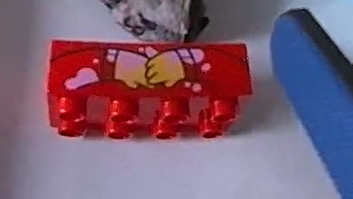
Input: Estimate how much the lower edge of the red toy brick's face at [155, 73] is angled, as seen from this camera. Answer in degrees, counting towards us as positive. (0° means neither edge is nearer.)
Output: 20
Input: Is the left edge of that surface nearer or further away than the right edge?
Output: Nearer
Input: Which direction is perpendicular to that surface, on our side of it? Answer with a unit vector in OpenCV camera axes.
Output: [0.18, -0.29, -0.94]
